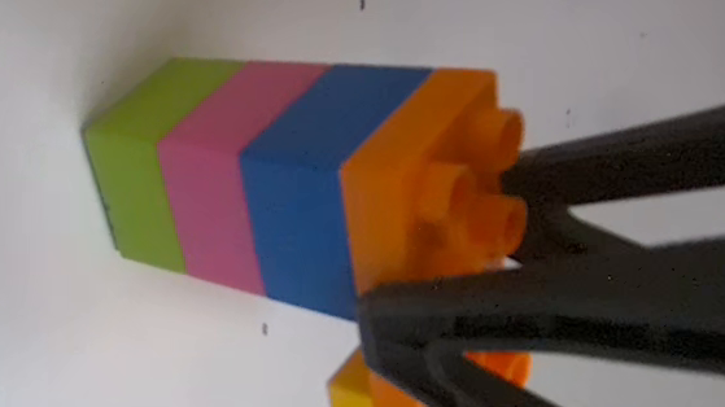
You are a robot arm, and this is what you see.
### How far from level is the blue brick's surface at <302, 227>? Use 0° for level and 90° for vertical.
79°

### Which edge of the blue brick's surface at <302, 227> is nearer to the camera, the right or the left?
the right edge

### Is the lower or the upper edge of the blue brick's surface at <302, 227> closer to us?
the upper edge

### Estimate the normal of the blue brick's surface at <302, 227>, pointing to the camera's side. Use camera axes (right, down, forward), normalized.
(-0.34, 0.57, -0.75)

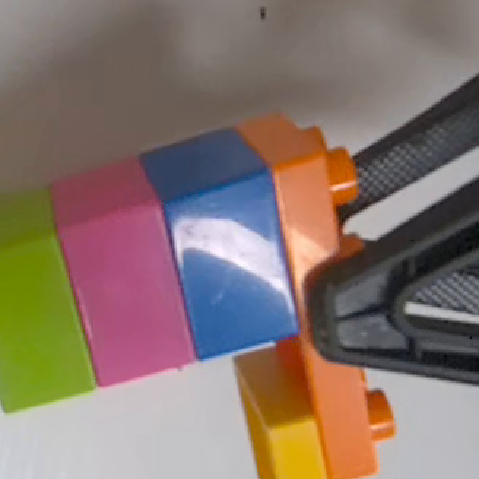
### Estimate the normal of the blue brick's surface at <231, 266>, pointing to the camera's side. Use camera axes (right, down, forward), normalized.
(0.38, 0.22, -0.90)

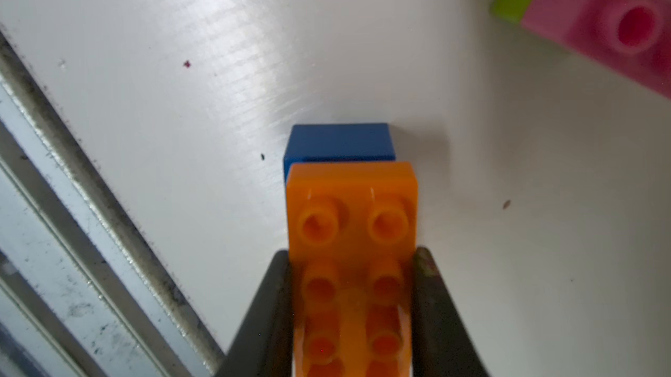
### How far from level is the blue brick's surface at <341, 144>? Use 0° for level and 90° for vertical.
90°

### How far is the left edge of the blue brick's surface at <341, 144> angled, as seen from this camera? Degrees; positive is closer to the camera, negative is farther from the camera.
-2

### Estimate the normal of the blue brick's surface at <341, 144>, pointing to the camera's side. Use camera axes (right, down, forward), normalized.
(-0.02, -0.82, -0.57)

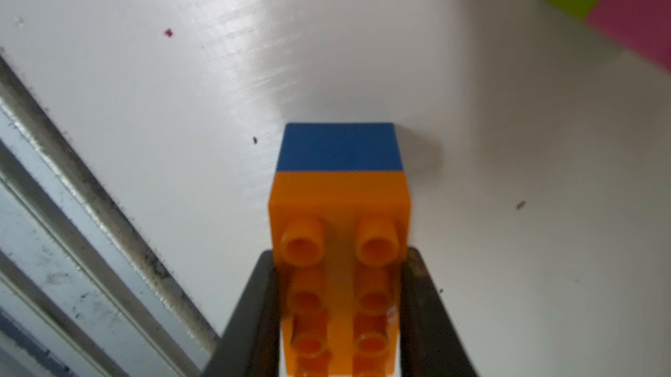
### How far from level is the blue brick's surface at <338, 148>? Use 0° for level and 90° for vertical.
89°

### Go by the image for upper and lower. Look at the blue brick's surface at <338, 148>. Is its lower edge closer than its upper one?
yes

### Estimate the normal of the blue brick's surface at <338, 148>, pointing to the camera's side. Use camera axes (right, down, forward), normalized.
(0.02, -0.72, -0.69)

